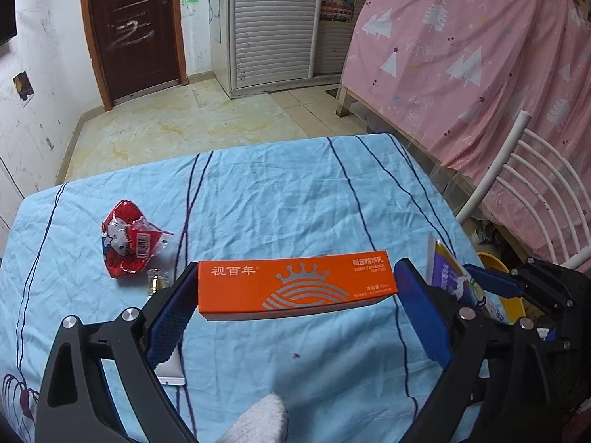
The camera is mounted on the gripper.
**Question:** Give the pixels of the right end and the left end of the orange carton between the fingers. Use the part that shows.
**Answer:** (x=394, y=273) and (x=197, y=291)

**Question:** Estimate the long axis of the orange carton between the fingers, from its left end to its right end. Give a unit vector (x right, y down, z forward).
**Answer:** [0.98, -0.03, 0.21]

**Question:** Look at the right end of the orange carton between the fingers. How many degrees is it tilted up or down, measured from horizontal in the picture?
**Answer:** up by 5°

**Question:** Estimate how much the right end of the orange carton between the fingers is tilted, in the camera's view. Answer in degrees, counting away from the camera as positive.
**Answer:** 13

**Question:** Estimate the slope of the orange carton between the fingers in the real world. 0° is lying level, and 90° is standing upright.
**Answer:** 4°

